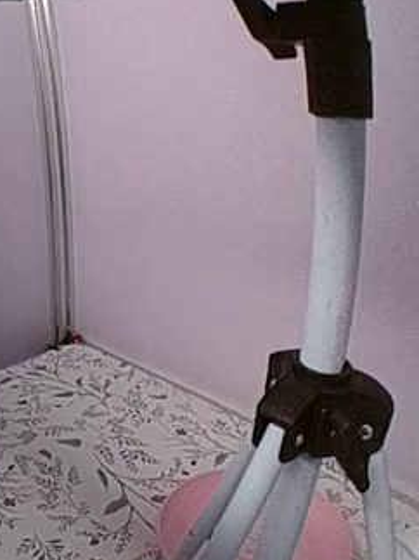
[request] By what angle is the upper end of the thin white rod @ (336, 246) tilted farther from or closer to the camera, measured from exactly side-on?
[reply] 13° closer
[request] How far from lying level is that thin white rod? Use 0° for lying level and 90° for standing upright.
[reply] 90°
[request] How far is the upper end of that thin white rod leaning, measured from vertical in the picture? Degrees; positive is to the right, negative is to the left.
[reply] 5
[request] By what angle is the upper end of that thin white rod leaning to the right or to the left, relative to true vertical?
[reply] 0°
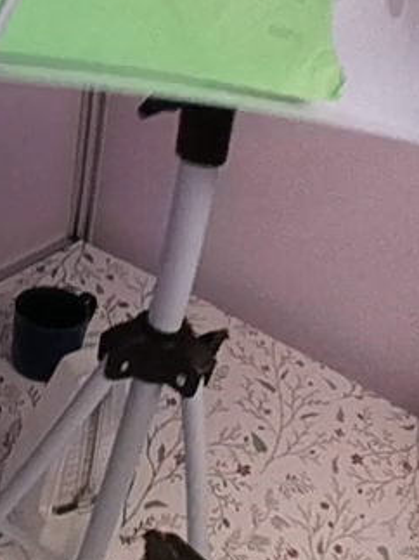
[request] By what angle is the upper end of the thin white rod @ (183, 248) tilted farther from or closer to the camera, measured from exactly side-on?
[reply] 29° closer
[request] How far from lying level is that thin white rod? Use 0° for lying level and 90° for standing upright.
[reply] 88°
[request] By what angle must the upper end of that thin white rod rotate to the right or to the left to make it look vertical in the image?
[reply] turn it 13° left
